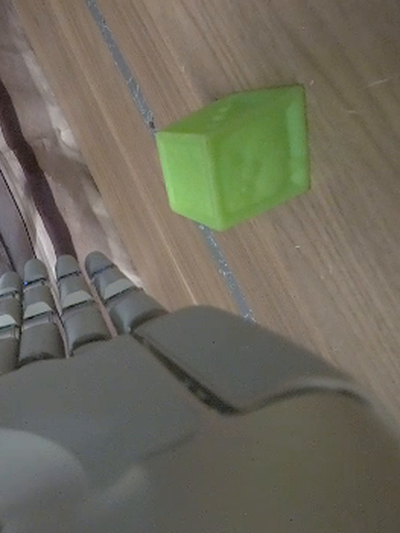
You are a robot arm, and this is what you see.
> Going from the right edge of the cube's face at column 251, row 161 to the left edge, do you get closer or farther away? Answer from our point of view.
closer
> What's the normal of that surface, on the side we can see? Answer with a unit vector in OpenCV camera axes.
(0.55, 0.31, -0.78)
